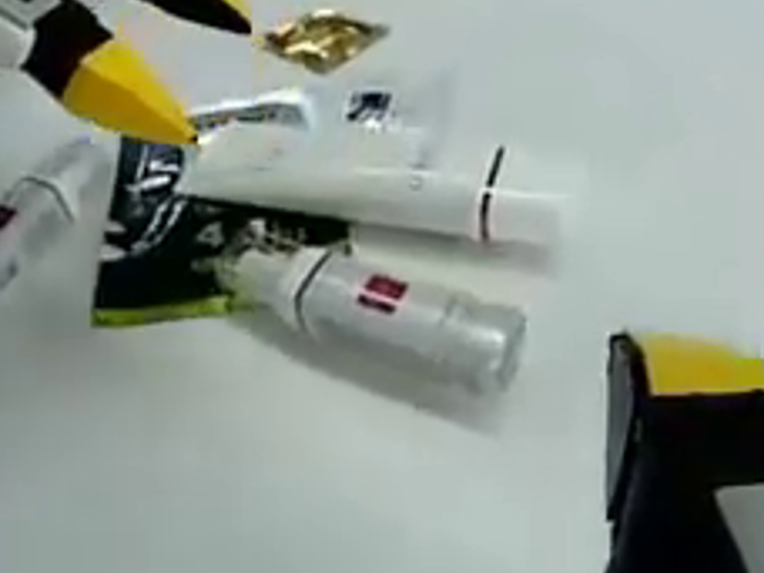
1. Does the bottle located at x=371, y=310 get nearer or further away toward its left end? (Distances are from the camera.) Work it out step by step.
Ends: left x=224, y=254; right x=519, y=359
Axis, right to left (right, down, forward): (-0.88, -0.31, 0.37)
Result: Further away.
